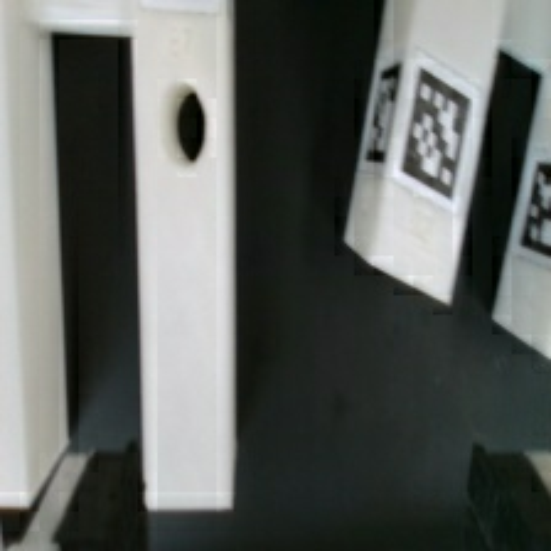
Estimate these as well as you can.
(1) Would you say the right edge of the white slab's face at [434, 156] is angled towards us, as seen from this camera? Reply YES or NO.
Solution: NO
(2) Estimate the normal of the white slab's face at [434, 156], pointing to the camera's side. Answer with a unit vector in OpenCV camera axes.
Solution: [0.08, 0.16, -0.98]
